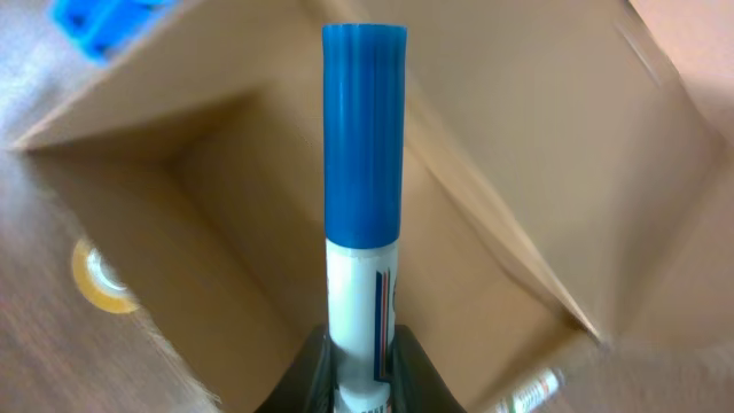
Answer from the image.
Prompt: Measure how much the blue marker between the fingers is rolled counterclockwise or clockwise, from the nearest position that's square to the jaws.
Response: clockwise by 1°

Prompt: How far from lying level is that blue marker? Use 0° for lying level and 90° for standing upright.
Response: 9°

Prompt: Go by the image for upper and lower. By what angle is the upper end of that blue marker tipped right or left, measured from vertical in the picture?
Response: right by 2°

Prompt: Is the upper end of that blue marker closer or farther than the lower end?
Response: closer

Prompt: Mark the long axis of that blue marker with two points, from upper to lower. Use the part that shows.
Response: 367,24 and 356,412

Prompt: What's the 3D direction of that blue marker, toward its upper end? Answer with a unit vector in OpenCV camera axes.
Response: x=0.03, y=-0.96, z=-0.27

